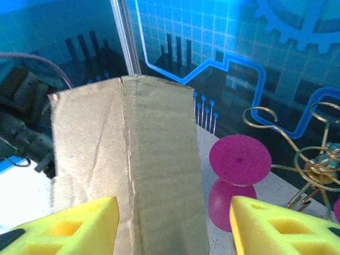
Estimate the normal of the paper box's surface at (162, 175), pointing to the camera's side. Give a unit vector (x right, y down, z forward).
x=0.71, y=-0.09, z=-0.69
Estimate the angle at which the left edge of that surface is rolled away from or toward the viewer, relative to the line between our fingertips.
Toward by 46°
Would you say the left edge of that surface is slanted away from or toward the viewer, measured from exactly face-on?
Toward
